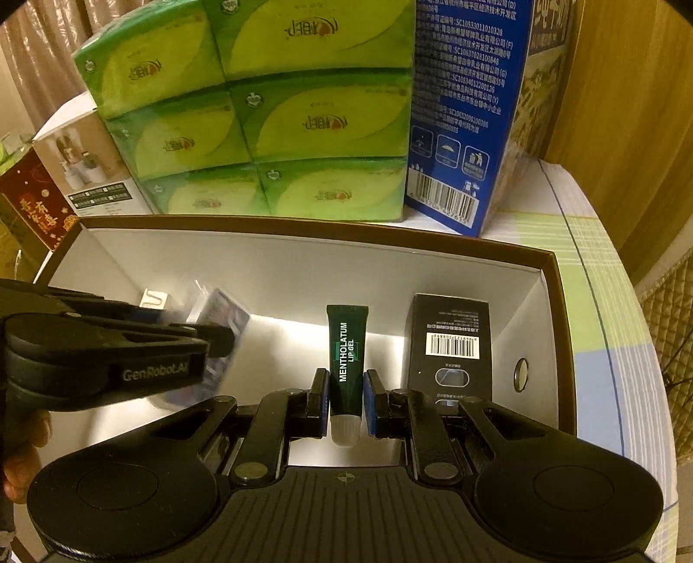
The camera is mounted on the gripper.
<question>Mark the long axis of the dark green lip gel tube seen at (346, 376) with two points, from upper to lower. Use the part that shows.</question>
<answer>(346, 304) and (346, 447)</answer>
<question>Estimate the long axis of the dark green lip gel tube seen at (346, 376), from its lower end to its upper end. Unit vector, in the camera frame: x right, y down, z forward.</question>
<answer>[0.00, -0.99, 0.11]</answer>
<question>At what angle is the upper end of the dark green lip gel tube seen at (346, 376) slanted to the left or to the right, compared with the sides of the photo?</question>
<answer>0 deg</answer>
